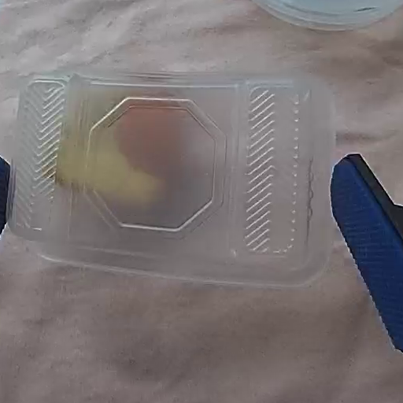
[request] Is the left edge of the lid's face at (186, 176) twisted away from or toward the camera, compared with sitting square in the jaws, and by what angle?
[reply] Away by 7 degrees
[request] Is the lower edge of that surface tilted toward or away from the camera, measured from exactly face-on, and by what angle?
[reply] Toward by 4 degrees
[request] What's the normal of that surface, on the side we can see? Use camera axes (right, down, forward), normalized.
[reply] x=-0.07, y=-0.01, z=-1.00
